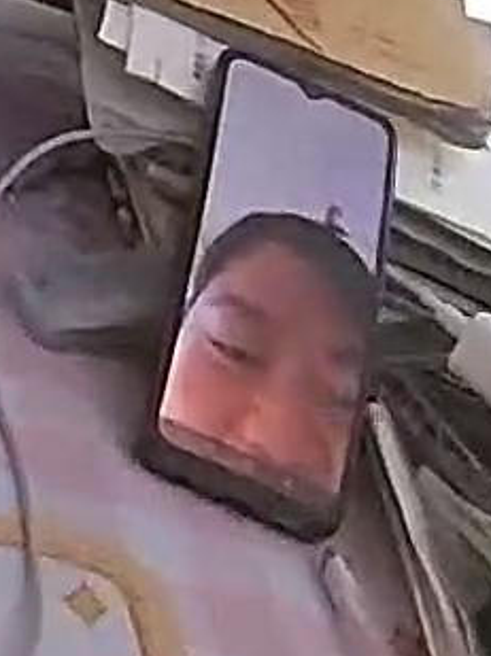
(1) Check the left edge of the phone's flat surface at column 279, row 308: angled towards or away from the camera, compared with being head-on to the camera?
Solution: towards the camera
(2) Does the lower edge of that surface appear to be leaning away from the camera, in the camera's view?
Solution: no
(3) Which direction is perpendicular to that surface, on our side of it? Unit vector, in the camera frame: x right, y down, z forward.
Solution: (0.43, -0.42, -0.80)
